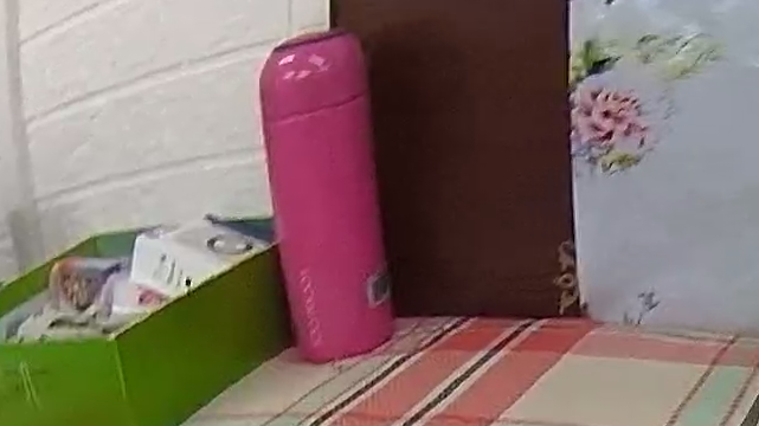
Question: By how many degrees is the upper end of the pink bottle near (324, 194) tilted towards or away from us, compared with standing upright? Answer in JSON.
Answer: {"direction": "none", "degrees": 0}

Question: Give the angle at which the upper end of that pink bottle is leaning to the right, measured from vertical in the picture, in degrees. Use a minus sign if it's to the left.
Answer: -7

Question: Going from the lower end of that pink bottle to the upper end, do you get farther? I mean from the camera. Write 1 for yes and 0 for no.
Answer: 0

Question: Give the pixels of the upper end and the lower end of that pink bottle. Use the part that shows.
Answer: (309, 32) and (351, 357)

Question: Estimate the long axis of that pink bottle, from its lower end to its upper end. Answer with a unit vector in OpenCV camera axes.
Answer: x=-0.17, y=-0.96, z=-0.22

